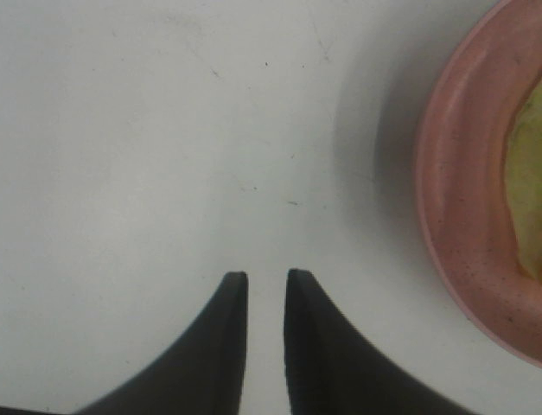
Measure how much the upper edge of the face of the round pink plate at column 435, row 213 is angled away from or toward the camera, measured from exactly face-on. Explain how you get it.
Normal (right, down, forward): (-0.06, 0.11, -0.99)
Result: Toward the camera by 7°.

